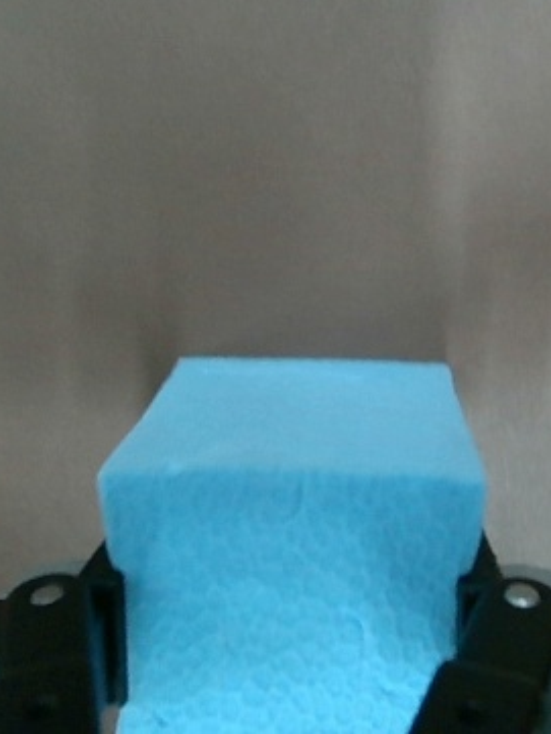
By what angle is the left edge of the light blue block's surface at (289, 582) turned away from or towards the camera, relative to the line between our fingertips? 2 degrees away
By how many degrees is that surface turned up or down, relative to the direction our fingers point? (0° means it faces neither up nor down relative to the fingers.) 6 degrees down
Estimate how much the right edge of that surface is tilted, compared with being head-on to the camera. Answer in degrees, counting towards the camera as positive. 8
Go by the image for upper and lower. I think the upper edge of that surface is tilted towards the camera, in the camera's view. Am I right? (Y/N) Y
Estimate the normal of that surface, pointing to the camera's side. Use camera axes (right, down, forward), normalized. [-0.14, 0.33, -0.94]
